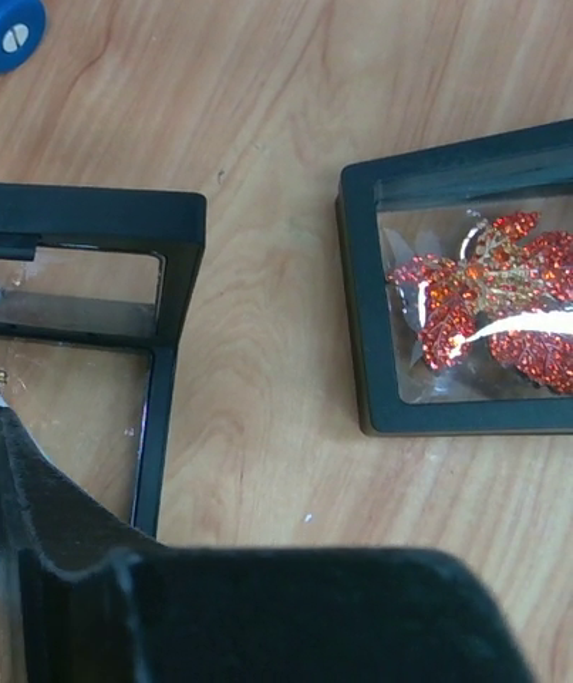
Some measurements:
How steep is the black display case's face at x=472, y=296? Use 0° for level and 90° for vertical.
5 deg.
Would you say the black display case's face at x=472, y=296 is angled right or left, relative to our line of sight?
Right.
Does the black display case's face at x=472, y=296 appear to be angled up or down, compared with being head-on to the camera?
Up.
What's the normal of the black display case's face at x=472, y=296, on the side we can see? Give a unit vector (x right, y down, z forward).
(0.13, -0.25, -0.96)
